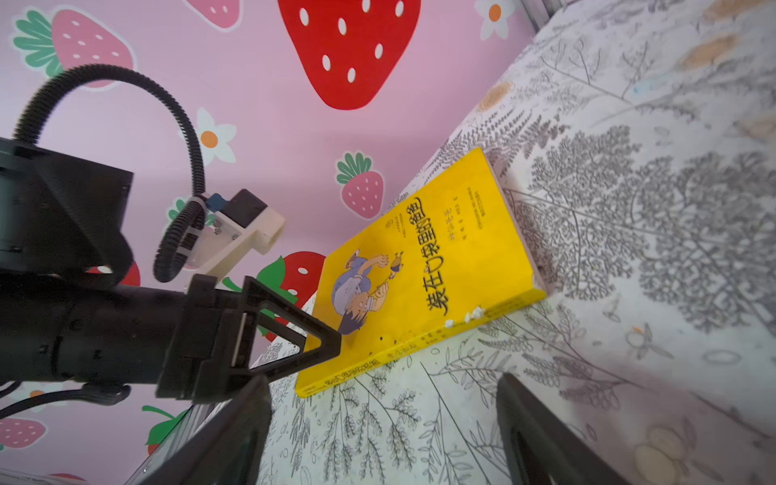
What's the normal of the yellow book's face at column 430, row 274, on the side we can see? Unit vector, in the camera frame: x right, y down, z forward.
x=-0.67, y=-0.55, z=-0.50
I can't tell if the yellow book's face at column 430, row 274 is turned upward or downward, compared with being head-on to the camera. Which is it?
Upward
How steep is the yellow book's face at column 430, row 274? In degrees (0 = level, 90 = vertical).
4°
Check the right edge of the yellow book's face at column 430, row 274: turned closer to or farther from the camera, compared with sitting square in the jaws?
Closer to the camera
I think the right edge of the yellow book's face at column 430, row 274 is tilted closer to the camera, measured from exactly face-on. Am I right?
Yes
